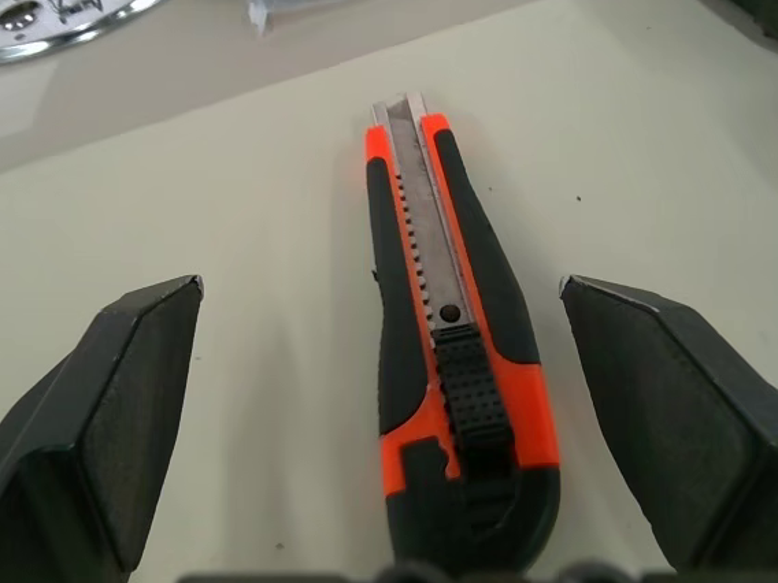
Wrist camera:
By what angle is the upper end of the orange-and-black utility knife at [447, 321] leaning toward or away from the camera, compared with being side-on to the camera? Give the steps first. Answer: Ends: upper [405, 95]; lower [492, 572]
Axis, lower to upper (right, down, forward): x=-0.08, y=-0.80, z=0.59
Result: away by 39°
